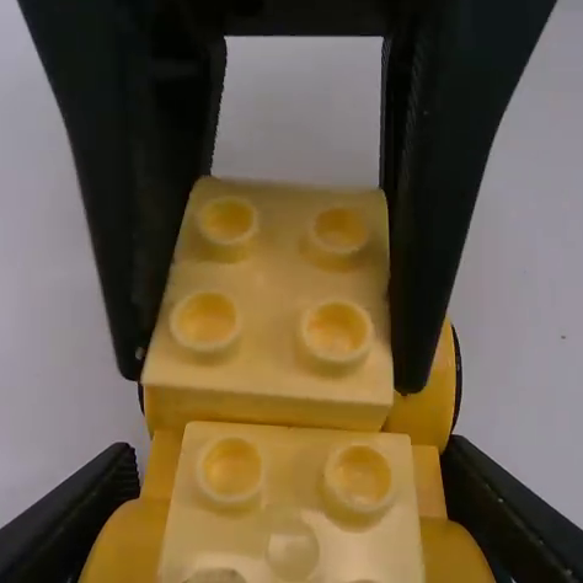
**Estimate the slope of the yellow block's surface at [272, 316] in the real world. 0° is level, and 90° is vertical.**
14 deg

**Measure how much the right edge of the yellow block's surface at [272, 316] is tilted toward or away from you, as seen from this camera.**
2 deg toward me

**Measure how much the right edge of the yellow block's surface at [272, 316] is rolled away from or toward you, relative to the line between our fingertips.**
1 deg toward me

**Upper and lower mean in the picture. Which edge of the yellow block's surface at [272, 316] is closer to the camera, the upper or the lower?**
The lower edge

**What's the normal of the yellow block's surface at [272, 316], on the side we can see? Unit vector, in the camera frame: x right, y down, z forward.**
x=0.00, y=-0.41, z=-0.91

